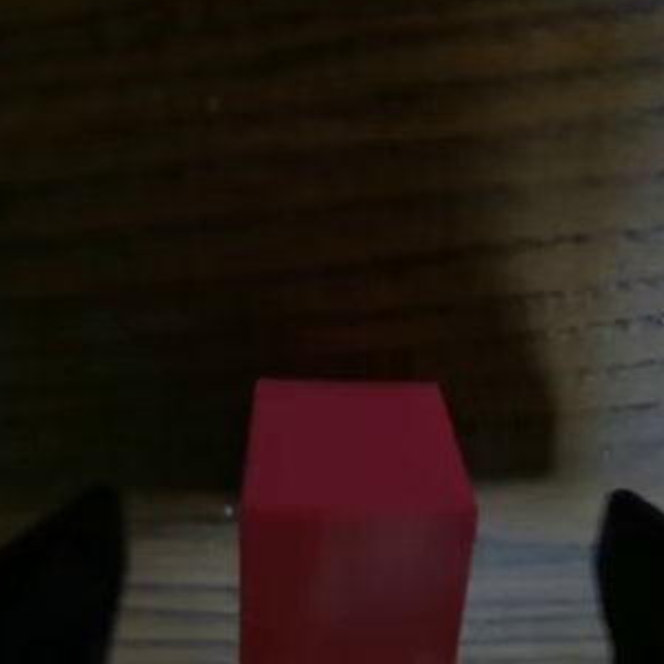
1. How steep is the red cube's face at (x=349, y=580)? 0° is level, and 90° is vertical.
6 degrees
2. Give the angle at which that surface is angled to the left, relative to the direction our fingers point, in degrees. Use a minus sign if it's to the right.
-6
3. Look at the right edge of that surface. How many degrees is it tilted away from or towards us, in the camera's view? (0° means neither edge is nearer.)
away by 3 degrees
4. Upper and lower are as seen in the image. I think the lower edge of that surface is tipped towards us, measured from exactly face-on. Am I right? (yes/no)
no
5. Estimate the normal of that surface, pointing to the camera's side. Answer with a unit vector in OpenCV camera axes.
(0.02, 0.34, -0.94)
